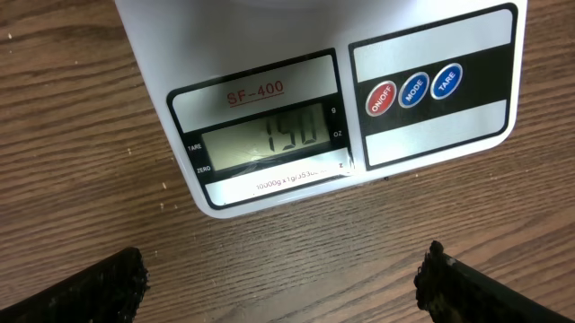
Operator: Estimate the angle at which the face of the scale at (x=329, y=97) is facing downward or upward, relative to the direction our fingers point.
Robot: 3 degrees upward
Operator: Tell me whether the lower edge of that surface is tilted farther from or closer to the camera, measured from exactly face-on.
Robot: Farther from the camera
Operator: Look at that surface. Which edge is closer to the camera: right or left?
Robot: The left edge
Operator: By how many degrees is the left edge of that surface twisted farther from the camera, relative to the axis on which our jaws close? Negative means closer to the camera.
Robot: -6
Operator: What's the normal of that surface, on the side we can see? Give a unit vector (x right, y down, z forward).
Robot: (0.10, 0.38, -0.92)
